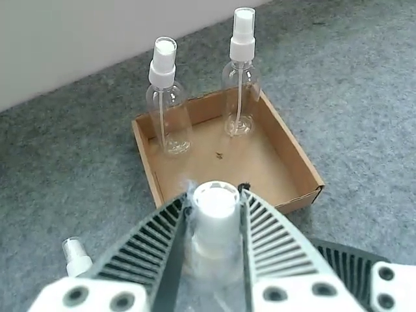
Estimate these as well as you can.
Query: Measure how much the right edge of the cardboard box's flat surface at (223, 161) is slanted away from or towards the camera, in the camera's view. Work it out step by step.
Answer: Normal (right, down, forward): x=-0.05, y=-0.53, z=-0.85
Result: 0 degrees
